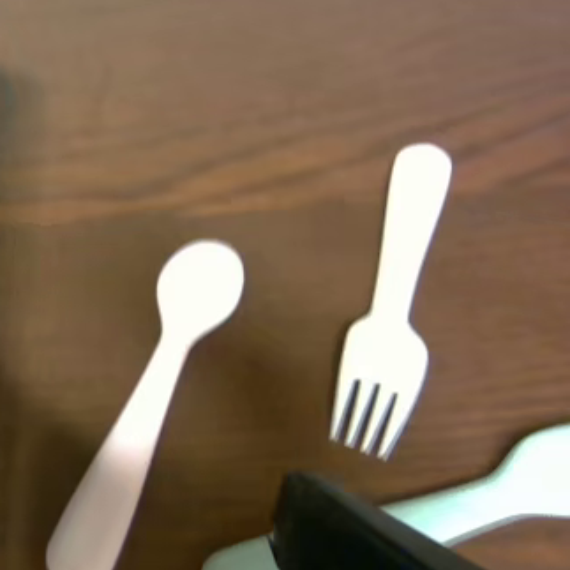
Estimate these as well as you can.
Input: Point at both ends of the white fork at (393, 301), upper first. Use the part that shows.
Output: (423, 143) and (363, 452)
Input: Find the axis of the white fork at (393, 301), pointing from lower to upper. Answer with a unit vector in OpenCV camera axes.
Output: (0.21, -0.73, 0.65)
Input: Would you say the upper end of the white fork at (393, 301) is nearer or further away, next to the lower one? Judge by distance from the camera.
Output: further away
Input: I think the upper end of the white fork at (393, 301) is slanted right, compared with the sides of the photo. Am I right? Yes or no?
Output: yes
